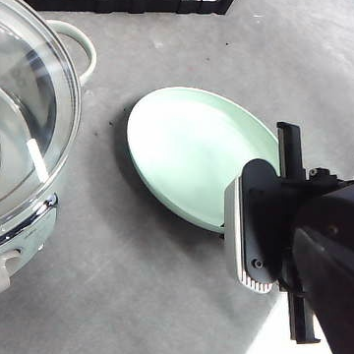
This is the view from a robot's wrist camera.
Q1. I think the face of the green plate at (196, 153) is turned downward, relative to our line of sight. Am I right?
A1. Nope

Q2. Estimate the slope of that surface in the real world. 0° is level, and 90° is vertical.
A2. 0°

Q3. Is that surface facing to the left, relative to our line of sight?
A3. Nope

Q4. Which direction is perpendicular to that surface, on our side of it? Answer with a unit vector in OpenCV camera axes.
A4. (0.38, -0.47, -0.80)

